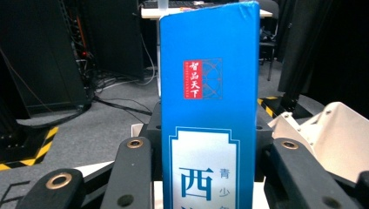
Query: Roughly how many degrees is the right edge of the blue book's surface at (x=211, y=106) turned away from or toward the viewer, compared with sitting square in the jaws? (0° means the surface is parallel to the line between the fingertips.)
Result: 14 degrees toward
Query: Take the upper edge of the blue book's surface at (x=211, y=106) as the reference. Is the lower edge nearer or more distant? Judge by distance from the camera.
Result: More distant
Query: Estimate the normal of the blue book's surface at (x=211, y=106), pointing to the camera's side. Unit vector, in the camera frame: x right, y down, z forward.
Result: [-0.24, 0.14, -0.96]
